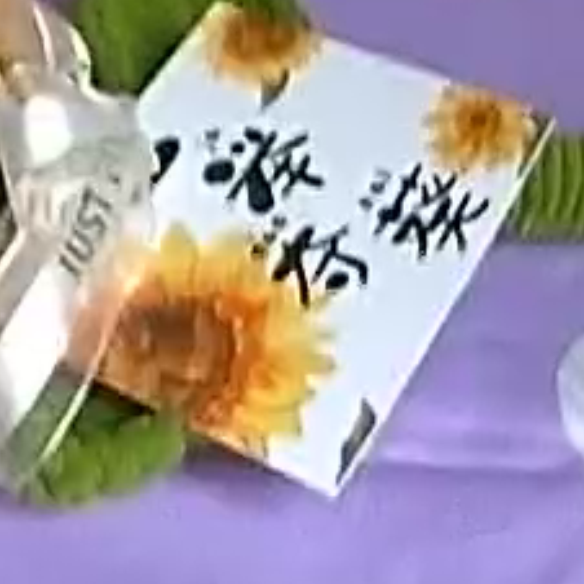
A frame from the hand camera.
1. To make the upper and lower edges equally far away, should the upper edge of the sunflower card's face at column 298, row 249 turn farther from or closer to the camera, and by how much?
Turn it 39 degrees closer to the camera.
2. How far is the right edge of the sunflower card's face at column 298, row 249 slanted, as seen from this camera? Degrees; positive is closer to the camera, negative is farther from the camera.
1
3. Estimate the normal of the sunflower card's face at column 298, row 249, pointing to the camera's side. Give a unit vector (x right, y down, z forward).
(-0.01, -0.60, -0.80)
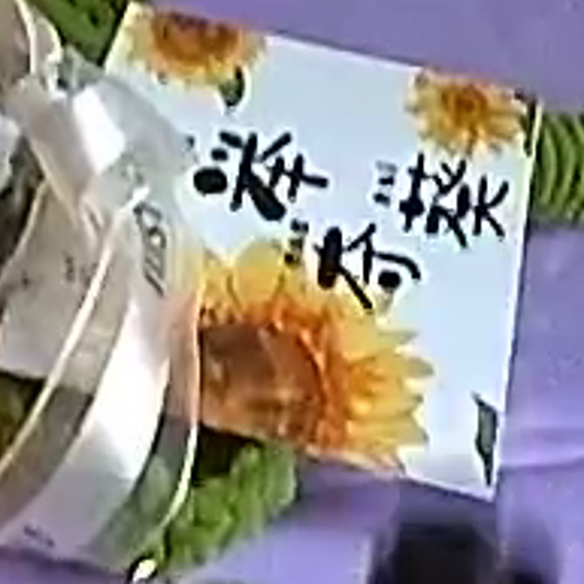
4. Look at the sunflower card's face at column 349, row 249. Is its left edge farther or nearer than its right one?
Nearer.
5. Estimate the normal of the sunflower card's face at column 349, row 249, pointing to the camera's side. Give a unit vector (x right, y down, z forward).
(0.18, -0.69, -0.70)
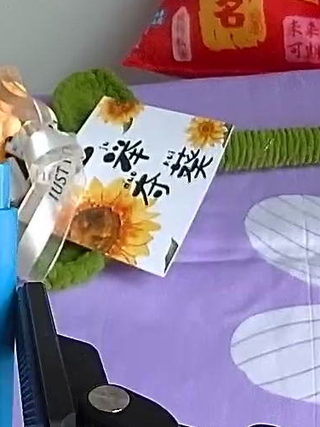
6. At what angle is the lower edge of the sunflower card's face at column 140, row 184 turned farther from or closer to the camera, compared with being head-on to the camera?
40 degrees closer to the camera.
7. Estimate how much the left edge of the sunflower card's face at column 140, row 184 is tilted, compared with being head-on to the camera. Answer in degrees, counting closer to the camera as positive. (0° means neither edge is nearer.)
-5
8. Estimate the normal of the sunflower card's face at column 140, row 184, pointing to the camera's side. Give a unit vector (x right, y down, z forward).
(-0.04, -0.60, -0.80)
